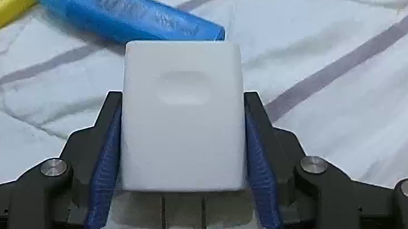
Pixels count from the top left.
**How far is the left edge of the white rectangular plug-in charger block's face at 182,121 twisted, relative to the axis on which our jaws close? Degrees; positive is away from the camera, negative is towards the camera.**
4

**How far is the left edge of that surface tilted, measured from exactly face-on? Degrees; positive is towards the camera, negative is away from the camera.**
-4

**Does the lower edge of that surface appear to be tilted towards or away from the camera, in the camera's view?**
towards

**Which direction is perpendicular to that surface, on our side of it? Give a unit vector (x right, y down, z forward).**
x=-0.01, y=-0.31, z=-0.95

